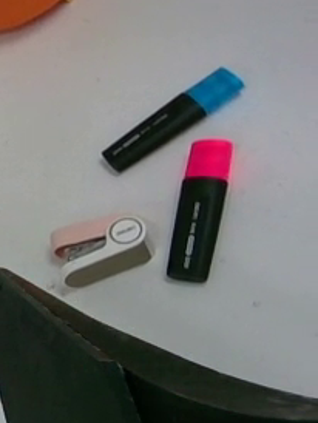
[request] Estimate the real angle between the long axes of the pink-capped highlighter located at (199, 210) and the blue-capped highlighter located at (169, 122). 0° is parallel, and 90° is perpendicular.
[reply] 44°.
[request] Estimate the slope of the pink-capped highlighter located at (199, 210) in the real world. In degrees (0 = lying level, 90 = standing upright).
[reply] 3°.
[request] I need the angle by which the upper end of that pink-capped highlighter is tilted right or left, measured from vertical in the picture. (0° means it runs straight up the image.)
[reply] 11° right.
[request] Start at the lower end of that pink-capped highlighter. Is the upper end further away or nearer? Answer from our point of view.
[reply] Further away.
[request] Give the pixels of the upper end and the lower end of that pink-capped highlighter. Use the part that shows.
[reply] (213, 138) and (184, 280)
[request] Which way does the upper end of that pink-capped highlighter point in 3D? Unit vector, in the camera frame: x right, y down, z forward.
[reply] (0.18, -0.88, 0.44)
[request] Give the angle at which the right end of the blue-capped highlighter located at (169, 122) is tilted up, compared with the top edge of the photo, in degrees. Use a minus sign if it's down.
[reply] 35
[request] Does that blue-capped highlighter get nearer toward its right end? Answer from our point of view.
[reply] No.
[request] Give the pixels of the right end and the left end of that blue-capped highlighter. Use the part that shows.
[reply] (236, 75) and (109, 164)
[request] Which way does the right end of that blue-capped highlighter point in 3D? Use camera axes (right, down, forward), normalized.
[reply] (0.80, -0.59, 0.14)
